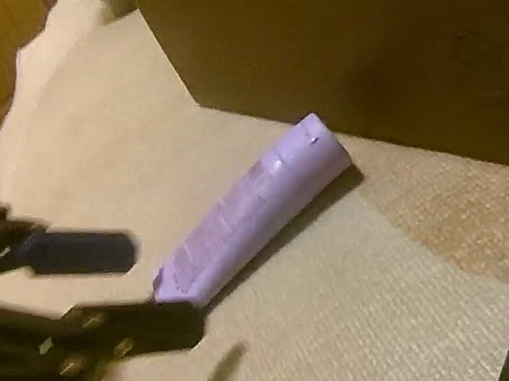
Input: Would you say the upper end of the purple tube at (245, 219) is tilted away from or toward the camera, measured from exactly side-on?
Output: toward
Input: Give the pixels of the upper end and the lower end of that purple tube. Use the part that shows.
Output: (333, 134) and (163, 308)
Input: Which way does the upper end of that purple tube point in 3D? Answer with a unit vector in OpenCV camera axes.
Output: (0.72, -0.68, -0.17)
